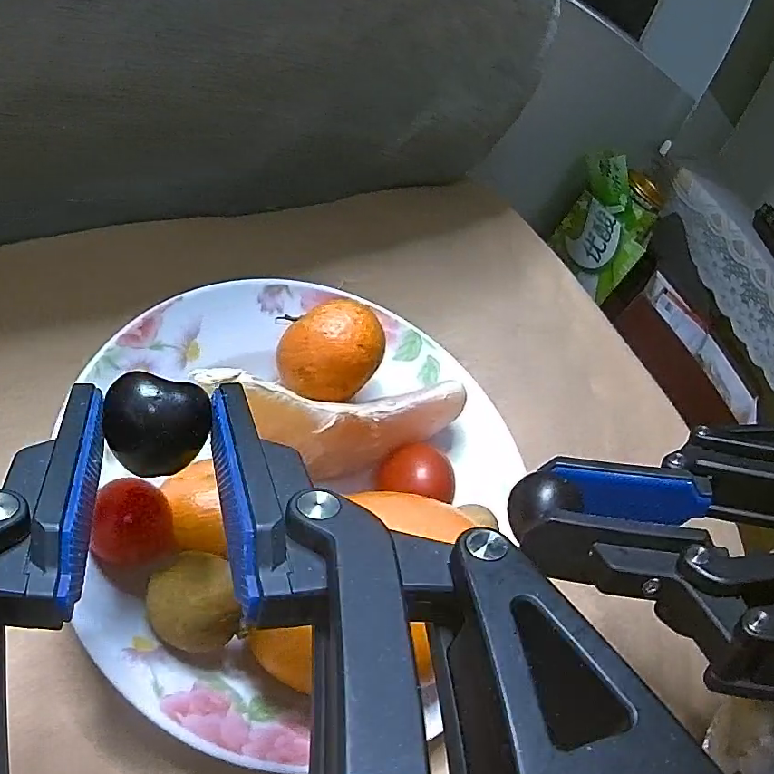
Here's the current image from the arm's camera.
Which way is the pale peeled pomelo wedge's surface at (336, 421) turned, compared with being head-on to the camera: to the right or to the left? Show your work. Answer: Normal (right, down, forward): [0.54, 0.43, -0.72]
Result: to the right
